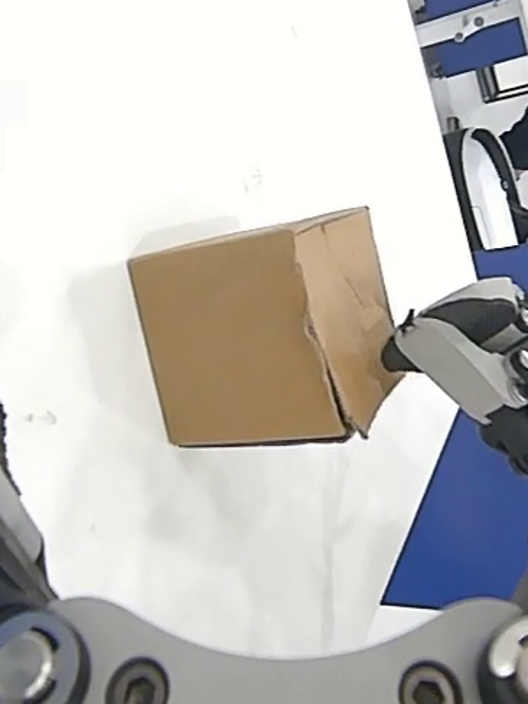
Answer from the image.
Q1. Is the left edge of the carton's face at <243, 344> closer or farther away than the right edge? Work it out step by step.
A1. Normal (right, down, forward): (-0.42, 0.30, -0.86)
Result: Farther away.

